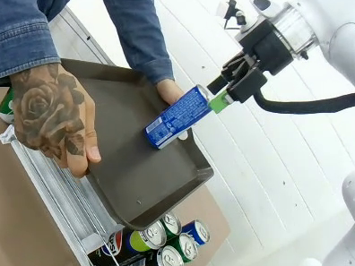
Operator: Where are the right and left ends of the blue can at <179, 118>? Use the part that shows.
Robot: <208, 95> and <149, 141>
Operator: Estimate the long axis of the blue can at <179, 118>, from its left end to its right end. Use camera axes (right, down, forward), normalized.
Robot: x=0.77, y=-0.57, z=-0.28
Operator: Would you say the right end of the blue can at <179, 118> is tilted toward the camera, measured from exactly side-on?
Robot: Yes.
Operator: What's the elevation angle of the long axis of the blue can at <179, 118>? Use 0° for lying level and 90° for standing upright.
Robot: 86°.
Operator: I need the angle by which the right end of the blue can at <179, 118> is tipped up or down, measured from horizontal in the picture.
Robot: Up by 37°.
